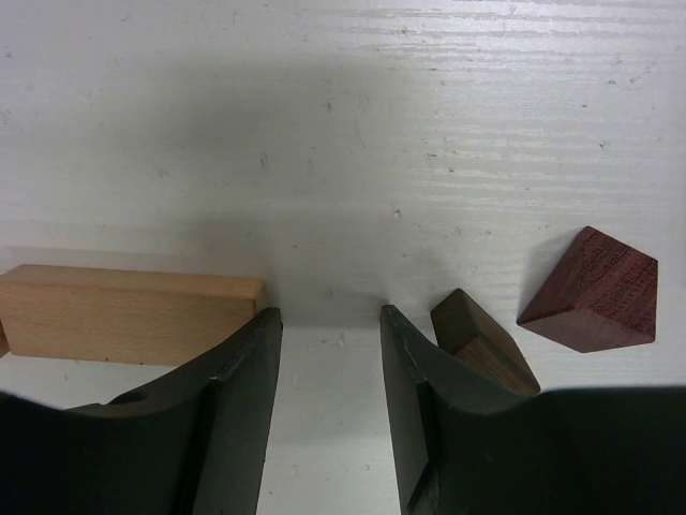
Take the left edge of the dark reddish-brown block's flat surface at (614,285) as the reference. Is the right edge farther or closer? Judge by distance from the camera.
farther
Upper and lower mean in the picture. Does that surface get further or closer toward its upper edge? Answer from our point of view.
further
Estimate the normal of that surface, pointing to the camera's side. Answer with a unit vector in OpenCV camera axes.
x=0.24, y=-0.32, z=-0.92
